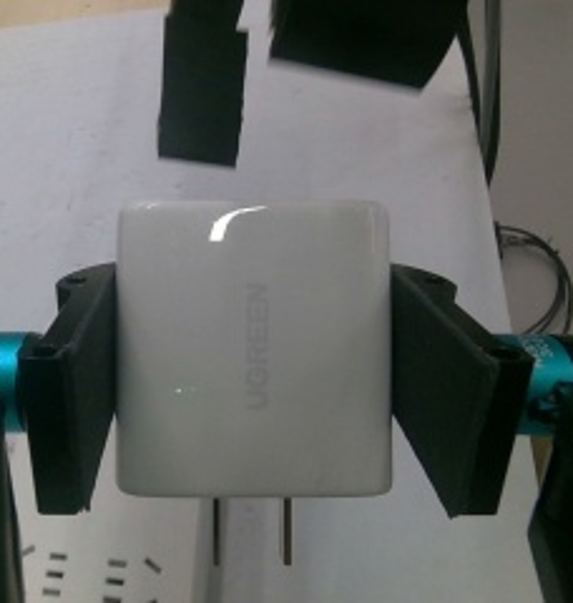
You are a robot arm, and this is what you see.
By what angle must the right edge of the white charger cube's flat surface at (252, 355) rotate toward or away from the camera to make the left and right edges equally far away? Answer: turn it toward the camera by 3°
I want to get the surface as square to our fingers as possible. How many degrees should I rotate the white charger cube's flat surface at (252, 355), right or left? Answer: turn it right by 2°
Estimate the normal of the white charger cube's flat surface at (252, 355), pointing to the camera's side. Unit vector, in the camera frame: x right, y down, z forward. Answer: x=0.12, y=-0.05, z=-0.99
